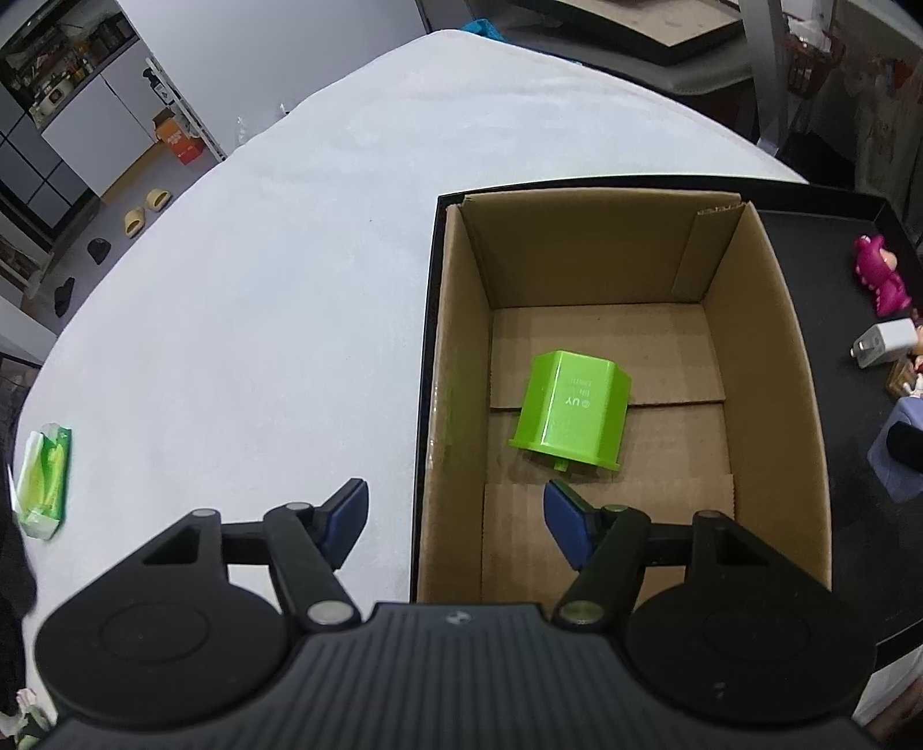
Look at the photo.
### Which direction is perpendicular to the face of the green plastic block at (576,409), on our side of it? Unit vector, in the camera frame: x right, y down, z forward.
[-0.22, -0.28, -0.94]

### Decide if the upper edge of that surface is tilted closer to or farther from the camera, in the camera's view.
Farther.

